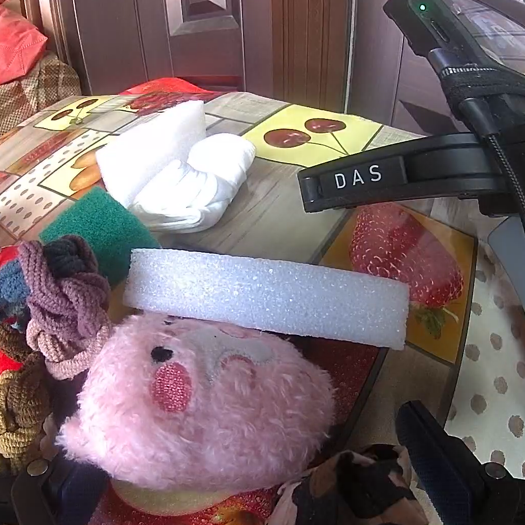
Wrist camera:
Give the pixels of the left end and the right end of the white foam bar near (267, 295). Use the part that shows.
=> (126, 275) and (408, 320)
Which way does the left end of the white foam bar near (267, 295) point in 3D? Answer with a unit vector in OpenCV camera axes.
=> (-0.99, -0.15, 0.05)
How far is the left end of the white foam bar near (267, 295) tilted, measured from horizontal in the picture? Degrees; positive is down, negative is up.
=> -9
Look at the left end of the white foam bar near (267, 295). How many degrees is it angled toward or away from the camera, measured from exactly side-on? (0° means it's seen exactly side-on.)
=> 1° away
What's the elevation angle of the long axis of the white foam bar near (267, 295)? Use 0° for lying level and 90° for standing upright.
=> 5°
